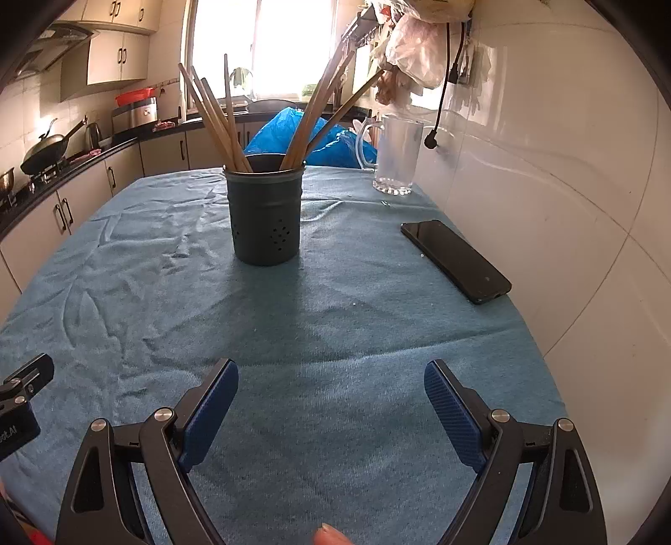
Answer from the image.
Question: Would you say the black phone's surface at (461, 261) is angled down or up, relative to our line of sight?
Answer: up

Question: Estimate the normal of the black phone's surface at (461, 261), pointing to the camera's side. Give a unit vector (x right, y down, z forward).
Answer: [0.02, -0.78, -0.63]

